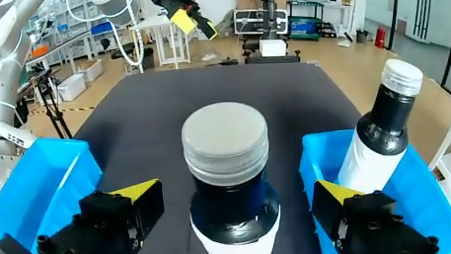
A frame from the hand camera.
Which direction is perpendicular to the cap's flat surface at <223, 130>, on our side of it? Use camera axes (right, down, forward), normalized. [-0.10, -0.73, -0.68]
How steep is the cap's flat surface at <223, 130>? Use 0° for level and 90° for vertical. 5°
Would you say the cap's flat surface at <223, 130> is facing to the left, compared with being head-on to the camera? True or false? true
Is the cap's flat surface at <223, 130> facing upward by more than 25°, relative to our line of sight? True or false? true
